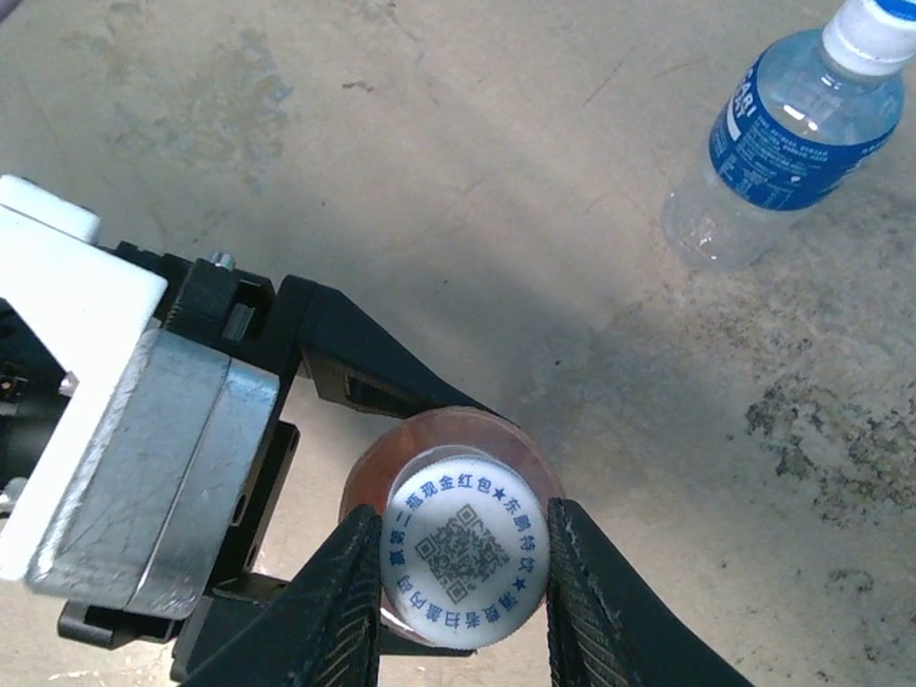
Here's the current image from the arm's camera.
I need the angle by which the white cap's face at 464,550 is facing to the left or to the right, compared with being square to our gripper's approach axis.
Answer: To the right by 3 degrees
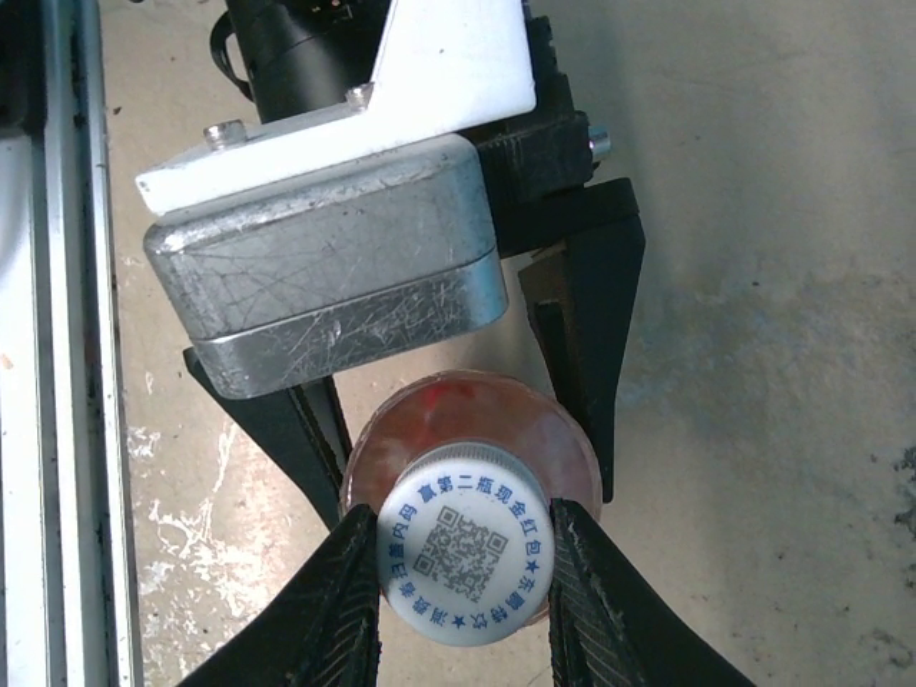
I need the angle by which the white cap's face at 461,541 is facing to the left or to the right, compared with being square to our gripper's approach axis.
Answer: To the left by 3 degrees
